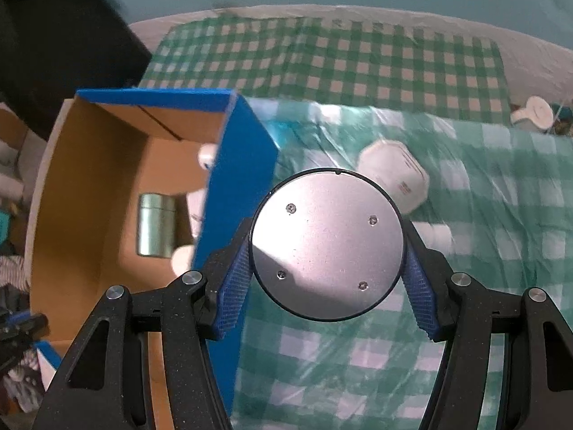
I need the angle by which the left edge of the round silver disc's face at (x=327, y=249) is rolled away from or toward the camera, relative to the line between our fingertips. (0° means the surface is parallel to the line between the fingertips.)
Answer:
1° away from the camera.
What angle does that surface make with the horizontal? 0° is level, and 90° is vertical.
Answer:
9°.
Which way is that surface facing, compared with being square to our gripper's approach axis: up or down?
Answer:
Up.
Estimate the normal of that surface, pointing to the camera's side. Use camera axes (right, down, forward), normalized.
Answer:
(-0.17, -0.01, -0.99)
